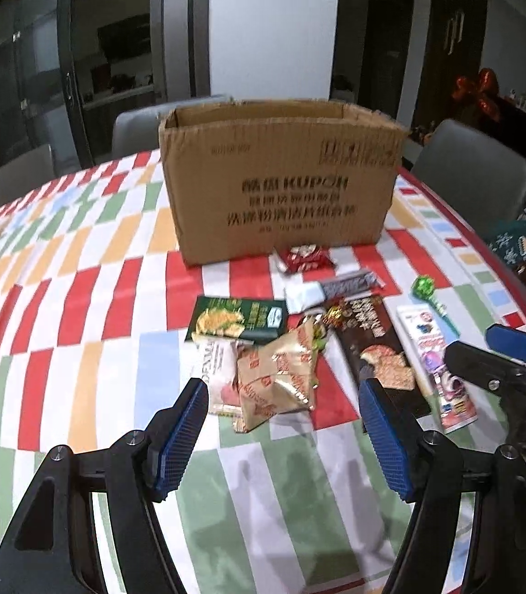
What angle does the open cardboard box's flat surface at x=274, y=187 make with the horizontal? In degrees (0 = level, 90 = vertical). 89 degrees
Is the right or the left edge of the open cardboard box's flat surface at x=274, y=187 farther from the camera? right
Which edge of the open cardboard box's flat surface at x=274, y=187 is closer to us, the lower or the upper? upper
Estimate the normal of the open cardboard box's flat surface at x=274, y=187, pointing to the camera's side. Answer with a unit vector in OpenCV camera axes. [0.19, 0.74, -0.64]
